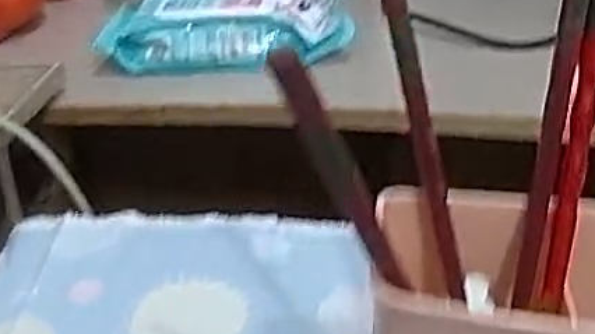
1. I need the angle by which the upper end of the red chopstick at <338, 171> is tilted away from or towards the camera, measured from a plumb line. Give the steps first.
Ends: upper <276, 48>; lower <401, 294>
Axis, lower to upper (right, down, forward): x=-0.39, y=-0.69, z=-0.61
Up: x=-0.02, y=-0.86, z=-0.52
Result: 11 degrees towards
